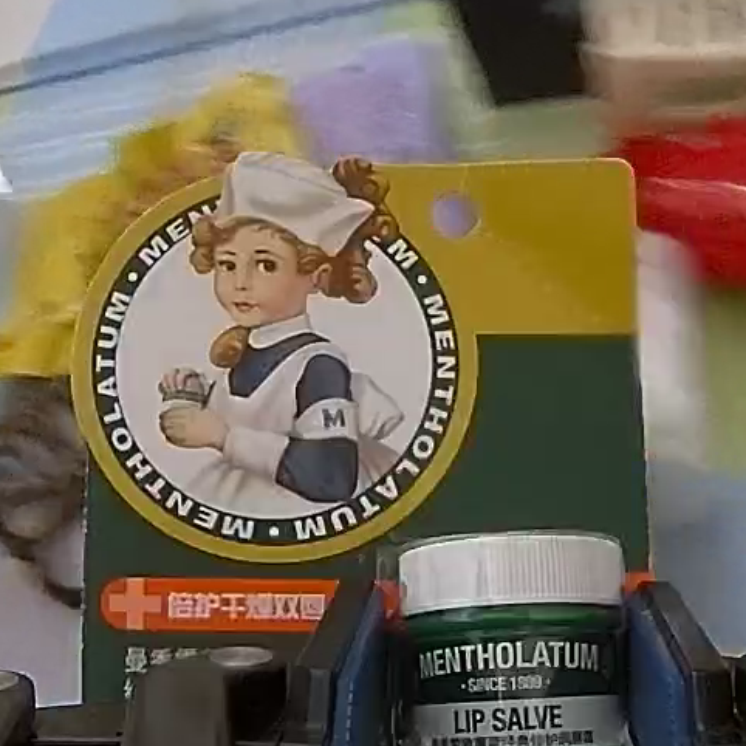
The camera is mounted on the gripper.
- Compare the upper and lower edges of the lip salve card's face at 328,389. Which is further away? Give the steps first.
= Normal (right, down, forward): x=-0.06, y=-0.25, z=-0.97
Result: the upper edge
